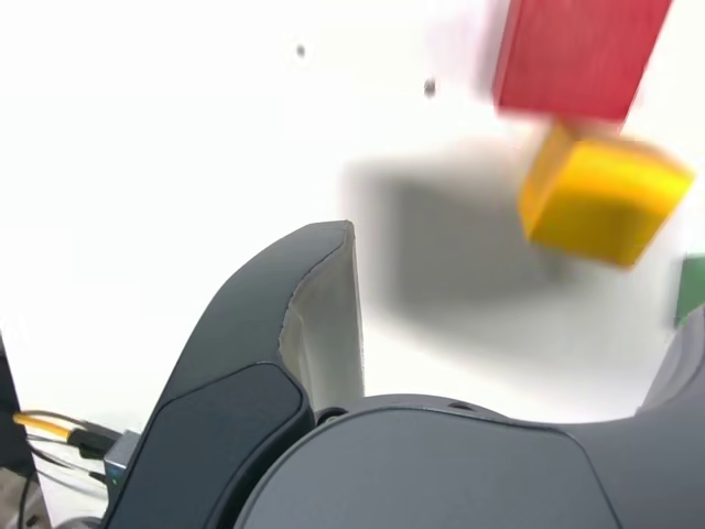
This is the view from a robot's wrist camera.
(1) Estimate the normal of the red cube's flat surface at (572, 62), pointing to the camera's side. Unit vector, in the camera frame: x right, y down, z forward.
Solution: (-0.24, 0.58, -0.78)
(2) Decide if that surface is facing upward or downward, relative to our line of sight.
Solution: Downward
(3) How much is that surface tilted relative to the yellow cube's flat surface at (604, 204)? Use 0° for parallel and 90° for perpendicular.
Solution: 5 deg
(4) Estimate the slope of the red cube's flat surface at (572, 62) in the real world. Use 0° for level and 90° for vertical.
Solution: 6 deg
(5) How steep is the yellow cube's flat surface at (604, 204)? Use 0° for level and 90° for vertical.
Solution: 9 deg
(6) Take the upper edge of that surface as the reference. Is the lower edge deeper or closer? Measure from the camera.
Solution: Deeper
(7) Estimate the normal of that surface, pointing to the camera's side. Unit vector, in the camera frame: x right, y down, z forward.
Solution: (-0.31, 0.58, -0.75)
